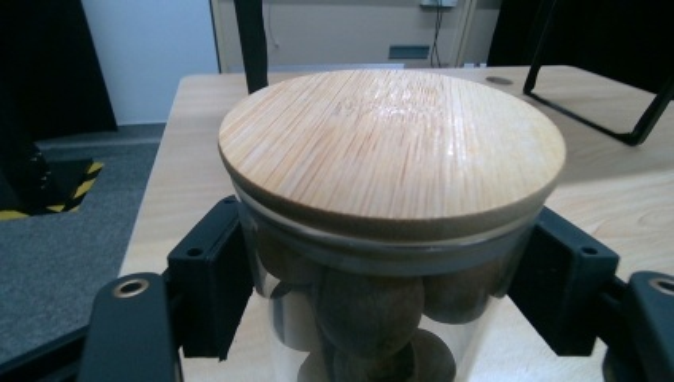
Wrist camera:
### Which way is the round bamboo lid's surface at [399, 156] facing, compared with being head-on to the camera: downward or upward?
up

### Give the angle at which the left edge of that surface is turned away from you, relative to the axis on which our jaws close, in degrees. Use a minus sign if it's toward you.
0

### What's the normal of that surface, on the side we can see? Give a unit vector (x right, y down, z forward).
[0.00, -0.80, -0.60]

